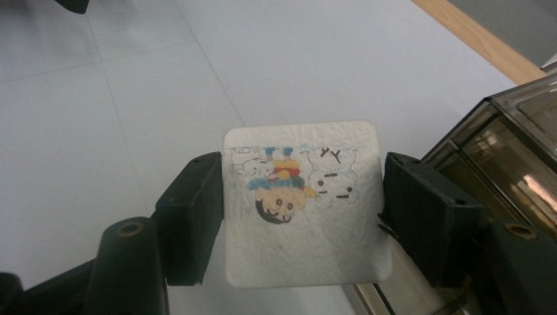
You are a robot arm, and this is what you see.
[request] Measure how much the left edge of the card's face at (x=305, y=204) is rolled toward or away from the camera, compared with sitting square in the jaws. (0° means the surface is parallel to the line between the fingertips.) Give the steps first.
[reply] Normal (right, down, forward): x=-0.05, y=-0.16, z=-0.99
Line between the fingertips: x=1.00, y=0.01, z=0.01
Result: Away from the camera by 3°.
